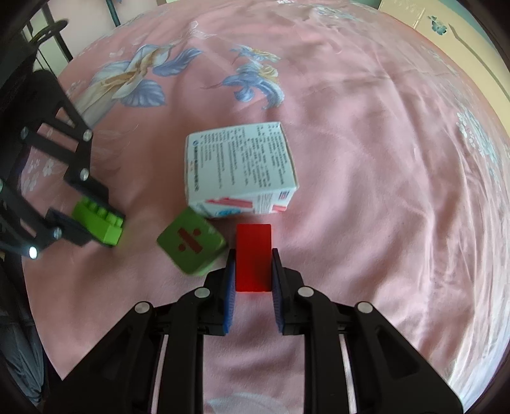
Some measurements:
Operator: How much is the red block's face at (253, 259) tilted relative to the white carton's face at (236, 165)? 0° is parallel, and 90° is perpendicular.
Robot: 3 degrees
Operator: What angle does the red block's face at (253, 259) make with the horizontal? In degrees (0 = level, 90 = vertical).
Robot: 1 degree
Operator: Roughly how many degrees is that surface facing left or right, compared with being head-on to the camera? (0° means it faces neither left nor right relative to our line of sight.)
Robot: 1 degree right
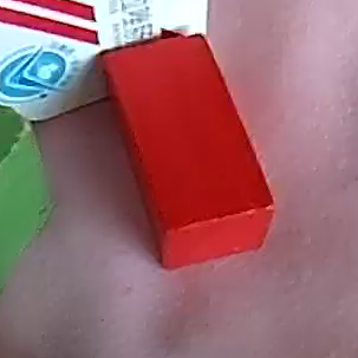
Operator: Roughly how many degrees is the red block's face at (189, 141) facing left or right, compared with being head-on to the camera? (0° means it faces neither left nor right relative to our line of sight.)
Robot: 4 degrees right
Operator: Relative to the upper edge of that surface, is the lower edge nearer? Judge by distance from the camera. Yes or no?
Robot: Yes
